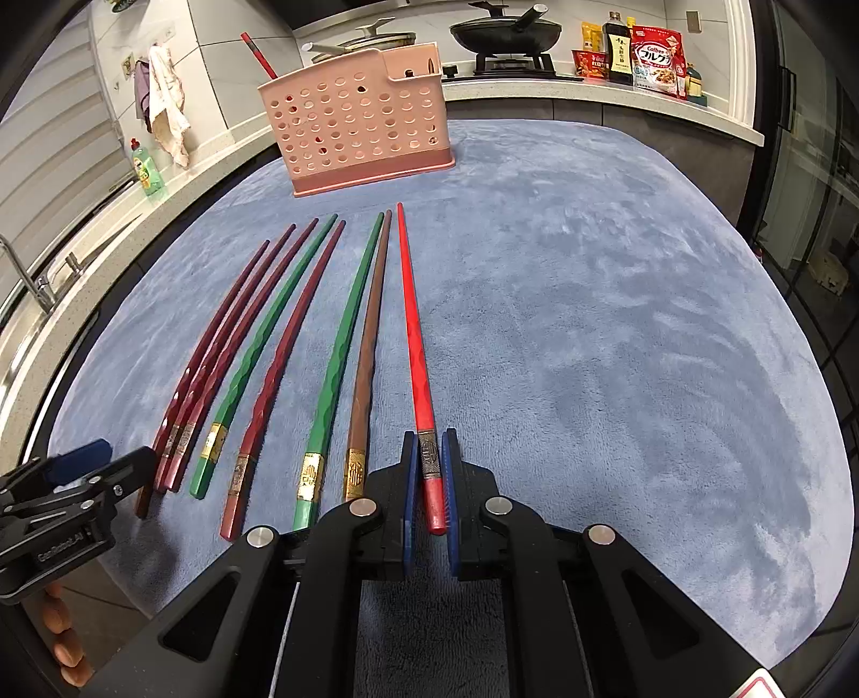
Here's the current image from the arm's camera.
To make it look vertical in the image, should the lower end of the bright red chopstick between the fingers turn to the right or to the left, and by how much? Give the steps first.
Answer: Ends: lower x=439, y=535; upper x=399, y=202
Result: turn it 7° to the left
